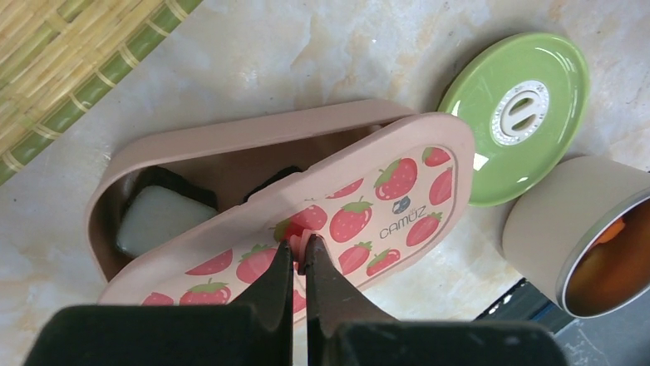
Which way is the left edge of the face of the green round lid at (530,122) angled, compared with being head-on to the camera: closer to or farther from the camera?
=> closer
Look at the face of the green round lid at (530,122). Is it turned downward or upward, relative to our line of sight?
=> down
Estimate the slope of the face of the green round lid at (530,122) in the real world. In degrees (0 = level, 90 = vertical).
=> 2 degrees
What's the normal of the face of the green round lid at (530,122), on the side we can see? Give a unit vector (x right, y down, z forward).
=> (0.30, 0.45, -0.84)
